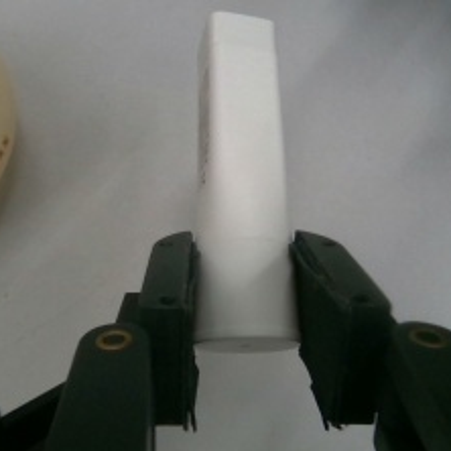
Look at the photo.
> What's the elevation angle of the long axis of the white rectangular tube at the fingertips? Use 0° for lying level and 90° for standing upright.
0°
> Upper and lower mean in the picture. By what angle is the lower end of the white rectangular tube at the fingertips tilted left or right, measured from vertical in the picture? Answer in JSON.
{"direction": "right", "degrees": 3}
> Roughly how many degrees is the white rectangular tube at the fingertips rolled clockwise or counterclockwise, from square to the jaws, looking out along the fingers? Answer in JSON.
{"direction": "counterclockwise", "degrees": 1}
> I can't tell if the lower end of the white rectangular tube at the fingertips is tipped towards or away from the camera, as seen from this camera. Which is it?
Towards
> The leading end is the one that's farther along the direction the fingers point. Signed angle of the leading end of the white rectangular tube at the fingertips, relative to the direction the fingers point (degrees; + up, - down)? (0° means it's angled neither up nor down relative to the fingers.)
52
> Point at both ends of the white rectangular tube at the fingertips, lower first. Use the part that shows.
(250, 350) and (232, 11)
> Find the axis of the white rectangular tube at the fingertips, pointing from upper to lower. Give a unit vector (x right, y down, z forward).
x=0.04, y=0.92, z=-0.38
